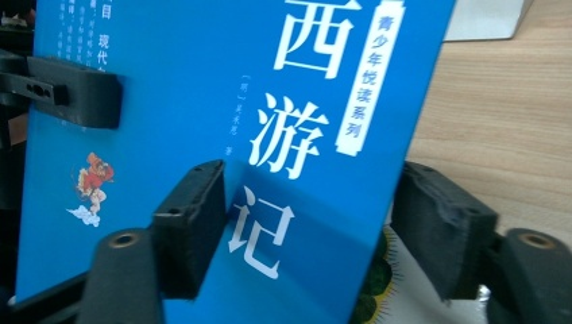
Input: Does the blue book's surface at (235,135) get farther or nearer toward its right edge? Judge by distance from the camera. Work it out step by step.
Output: Normal (right, down, forward): (-0.43, 0.08, -0.90)
Result: nearer
